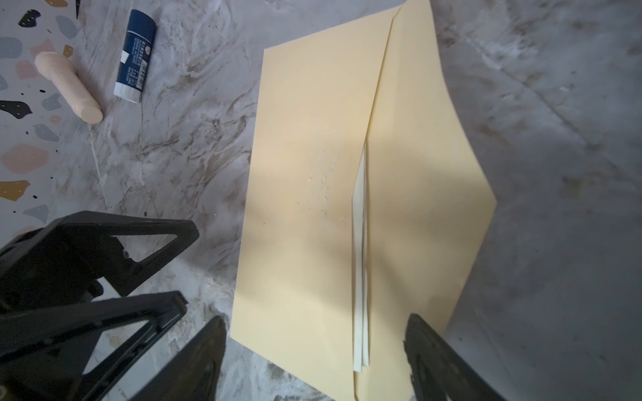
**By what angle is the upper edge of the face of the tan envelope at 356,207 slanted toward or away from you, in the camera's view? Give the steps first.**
Normal (right, down, forward): [-0.47, -0.09, -0.88]
Result: away by 4°

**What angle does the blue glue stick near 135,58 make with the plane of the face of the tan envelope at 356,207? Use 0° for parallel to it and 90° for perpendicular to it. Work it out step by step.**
Ends: upper 144,13; lower 126,99
Axis, lower to upper (right, down, forward): [0.28, -0.96, -0.07]
Other normal: [-0.47, -0.09, -0.88]
Result: 1°

